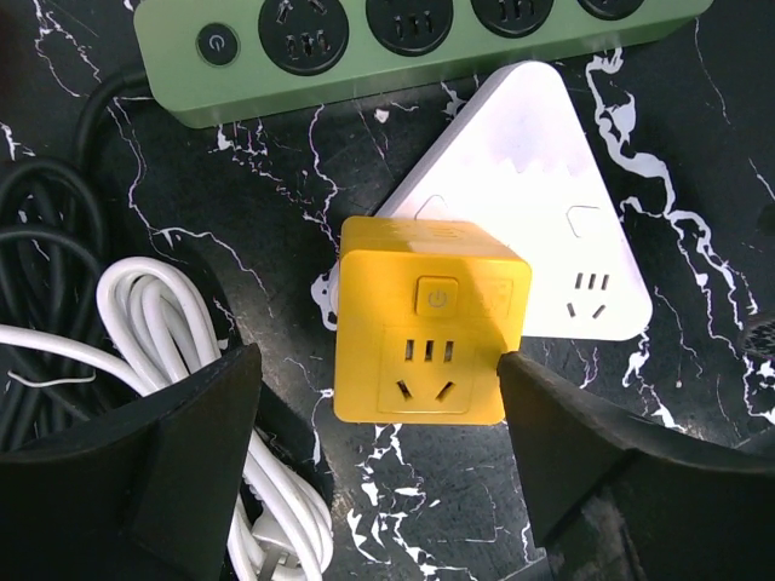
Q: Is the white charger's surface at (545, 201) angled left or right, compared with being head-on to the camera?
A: right
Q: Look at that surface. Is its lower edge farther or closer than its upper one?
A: farther
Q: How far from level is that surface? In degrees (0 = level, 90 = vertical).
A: 11 degrees
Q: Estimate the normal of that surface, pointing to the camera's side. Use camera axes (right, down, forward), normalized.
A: [0.08, 0.30, -0.95]
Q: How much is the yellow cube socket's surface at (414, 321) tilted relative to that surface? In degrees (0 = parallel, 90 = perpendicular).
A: 1 degree
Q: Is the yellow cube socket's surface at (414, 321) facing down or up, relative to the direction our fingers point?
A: up
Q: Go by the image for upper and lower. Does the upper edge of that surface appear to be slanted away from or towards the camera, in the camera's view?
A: towards the camera
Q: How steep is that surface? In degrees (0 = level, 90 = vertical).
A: 11 degrees
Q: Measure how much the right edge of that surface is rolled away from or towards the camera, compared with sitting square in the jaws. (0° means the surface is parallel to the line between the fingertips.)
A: 4 degrees away from the camera
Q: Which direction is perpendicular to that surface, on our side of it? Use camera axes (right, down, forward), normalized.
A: [0.07, 0.31, -0.95]
